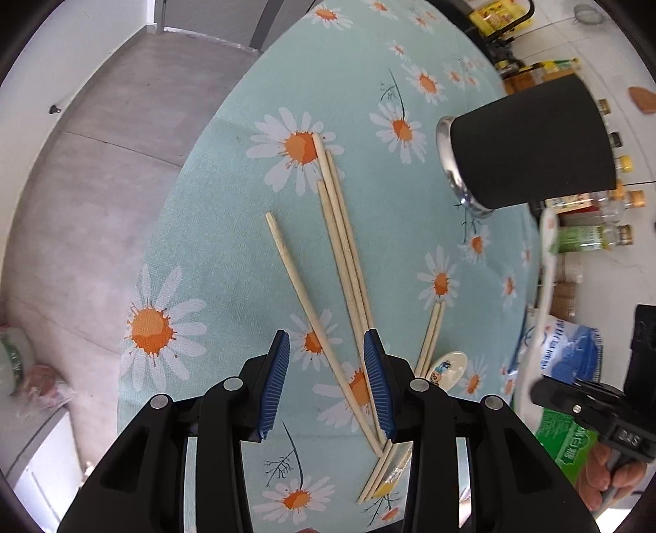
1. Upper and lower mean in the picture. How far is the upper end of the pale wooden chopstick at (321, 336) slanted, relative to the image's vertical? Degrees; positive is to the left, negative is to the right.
25
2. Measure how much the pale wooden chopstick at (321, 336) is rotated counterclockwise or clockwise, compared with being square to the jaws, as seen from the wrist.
counterclockwise by 23°
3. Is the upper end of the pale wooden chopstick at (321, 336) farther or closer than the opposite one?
closer
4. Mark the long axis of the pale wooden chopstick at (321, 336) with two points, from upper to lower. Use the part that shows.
(267, 212) and (380, 456)
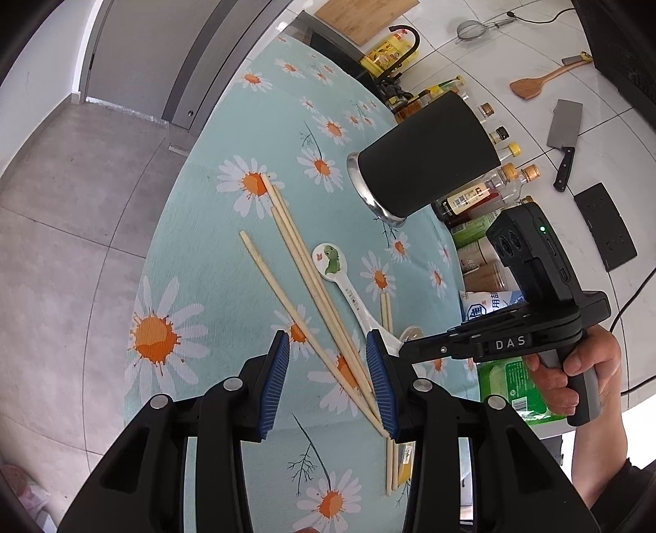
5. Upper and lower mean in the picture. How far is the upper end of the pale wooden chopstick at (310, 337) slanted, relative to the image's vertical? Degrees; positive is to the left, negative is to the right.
36
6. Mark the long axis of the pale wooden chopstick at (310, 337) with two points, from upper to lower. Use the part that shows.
(240, 231) and (387, 436)
